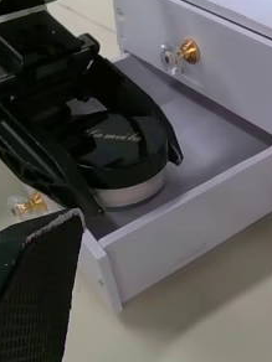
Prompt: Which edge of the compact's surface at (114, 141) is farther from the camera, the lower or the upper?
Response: The upper edge.

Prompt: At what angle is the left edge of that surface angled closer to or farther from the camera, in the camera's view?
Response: Farther from the camera by 7°.

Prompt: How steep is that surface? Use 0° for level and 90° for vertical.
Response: 6°.

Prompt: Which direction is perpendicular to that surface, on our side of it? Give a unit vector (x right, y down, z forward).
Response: x=-0.06, y=-0.65, z=-0.75

